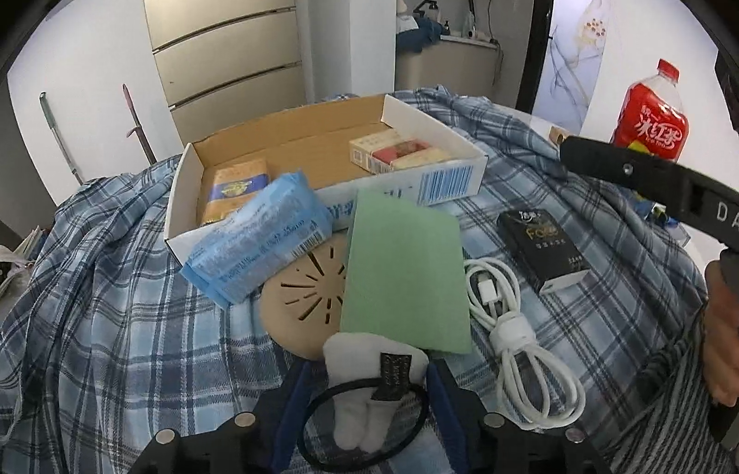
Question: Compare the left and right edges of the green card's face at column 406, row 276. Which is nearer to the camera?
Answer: left

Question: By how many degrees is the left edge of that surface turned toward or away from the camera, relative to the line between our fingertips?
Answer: 18° toward

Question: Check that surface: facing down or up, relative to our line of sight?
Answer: up

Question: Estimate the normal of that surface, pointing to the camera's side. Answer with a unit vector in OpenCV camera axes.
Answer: x=0.32, y=-0.61, z=-0.73

